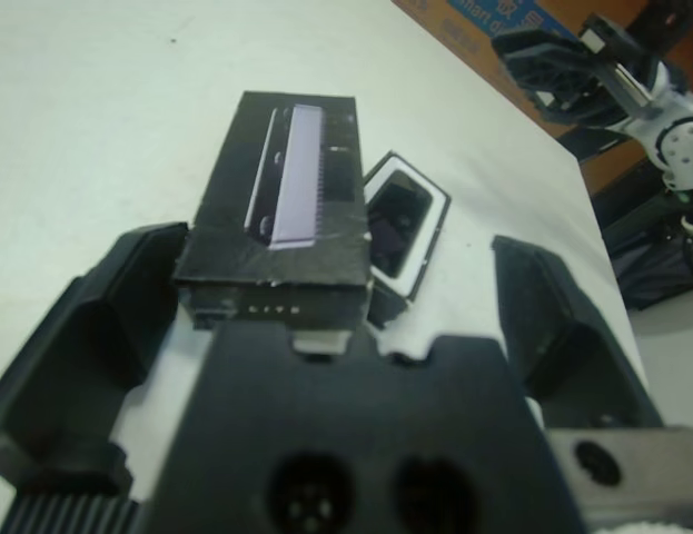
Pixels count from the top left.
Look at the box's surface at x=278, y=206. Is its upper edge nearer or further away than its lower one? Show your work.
Normal (right, down, forward): (0.10, -0.63, -0.77)
Result: Further away.

